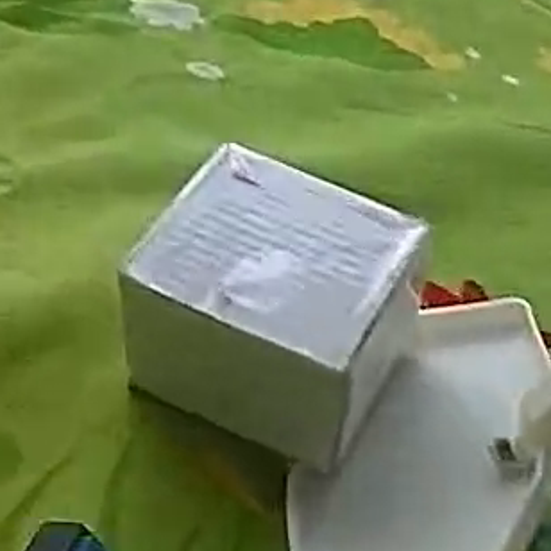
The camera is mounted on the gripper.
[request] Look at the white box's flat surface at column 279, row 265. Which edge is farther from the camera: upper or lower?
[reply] the upper edge
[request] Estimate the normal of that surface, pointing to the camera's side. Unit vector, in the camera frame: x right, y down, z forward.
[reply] x=0.04, y=-0.64, z=-0.77
